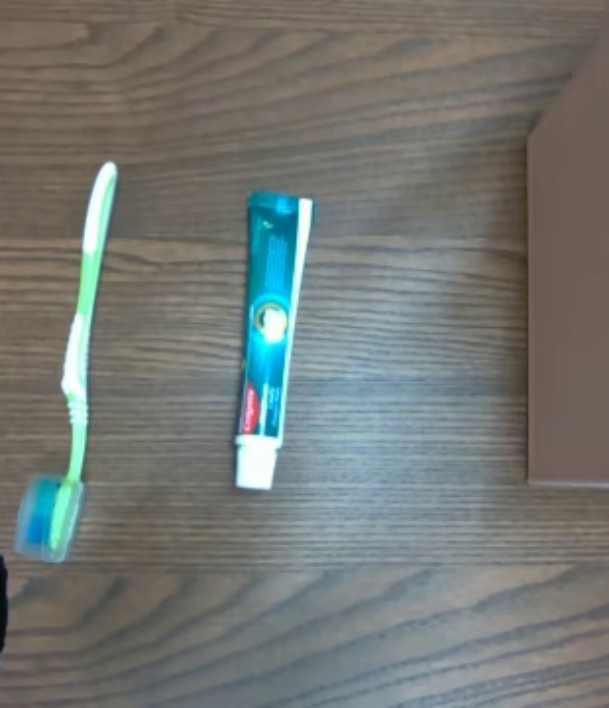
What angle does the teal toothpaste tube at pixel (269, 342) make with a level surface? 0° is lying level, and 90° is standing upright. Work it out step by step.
Ends: upper (283, 194); lower (256, 489)
Axis, lower to upper (right, down, forward): [0.07, -0.95, 0.29]
Up: [0.05, -0.19, -0.98]
Result: 6°
